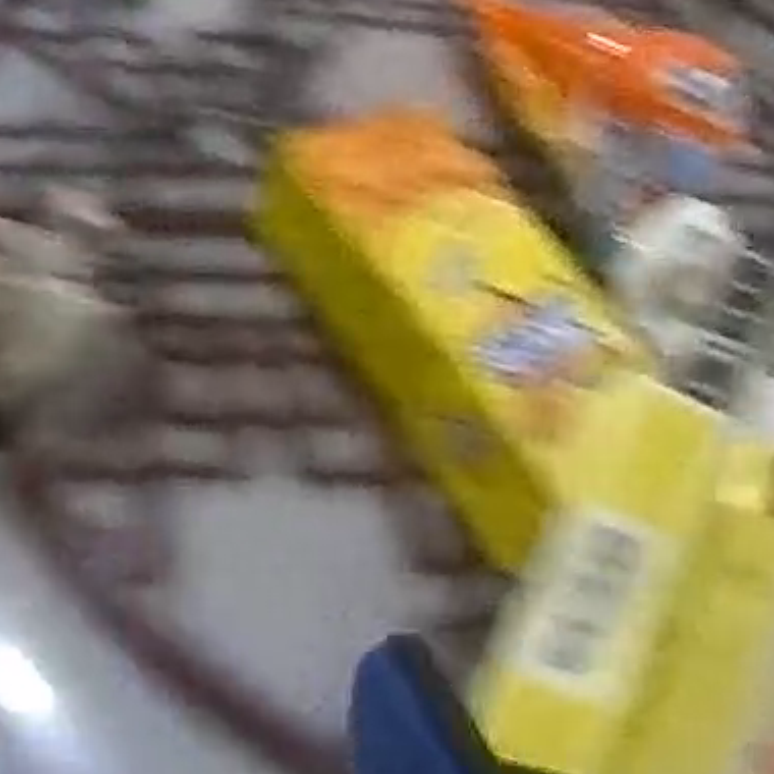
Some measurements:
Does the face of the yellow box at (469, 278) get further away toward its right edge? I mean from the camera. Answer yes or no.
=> Yes.
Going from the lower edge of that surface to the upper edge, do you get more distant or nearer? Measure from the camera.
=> More distant.
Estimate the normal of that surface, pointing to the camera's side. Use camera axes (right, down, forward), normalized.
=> [0.30, -0.58, -0.76]
